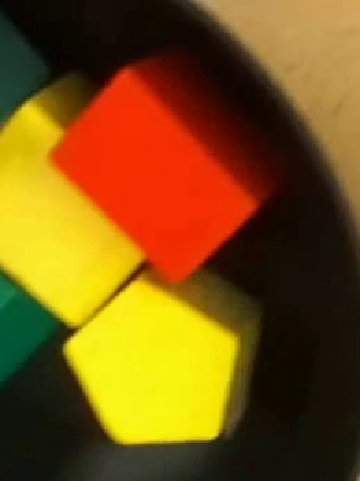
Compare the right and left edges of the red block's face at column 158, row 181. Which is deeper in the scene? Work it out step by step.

Normal (right, down, forward): x=-0.30, y=0.28, z=-0.91
Result: left

